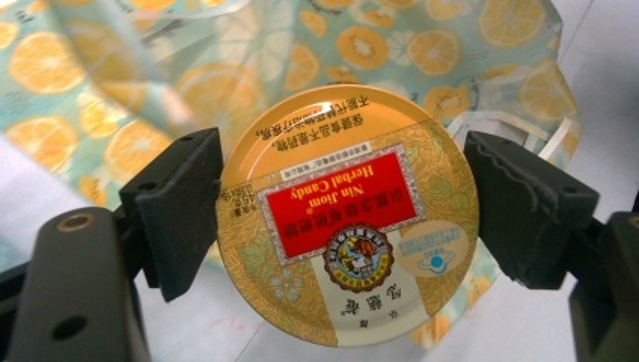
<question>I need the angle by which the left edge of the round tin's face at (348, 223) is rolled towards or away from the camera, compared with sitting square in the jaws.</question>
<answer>1 degree away</answer>
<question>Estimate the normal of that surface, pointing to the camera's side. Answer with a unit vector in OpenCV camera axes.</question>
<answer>x=-0.02, y=0.04, z=-1.00</answer>
